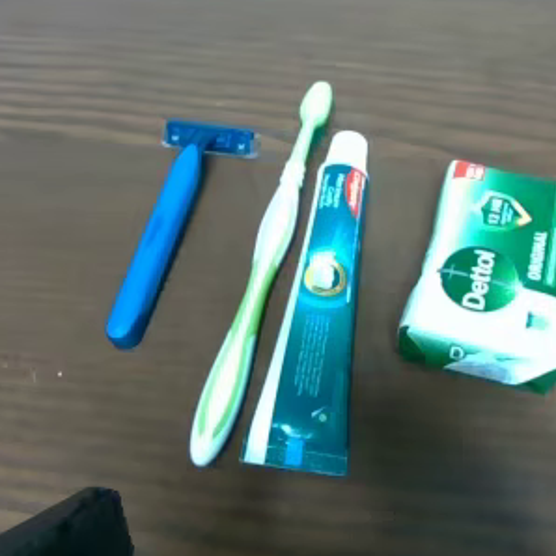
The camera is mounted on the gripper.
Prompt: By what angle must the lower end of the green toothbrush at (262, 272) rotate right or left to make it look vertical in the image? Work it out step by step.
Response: Ends: lower (200, 466); upper (323, 81)
Result: turn it 18 degrees right

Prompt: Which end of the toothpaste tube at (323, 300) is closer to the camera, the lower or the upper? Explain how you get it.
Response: Ends: upper (353, 132); lower (293, 469)
Axis, lower to upper (right, down, forward): (0.19, -0.86, 0.48)
Result: the lower end

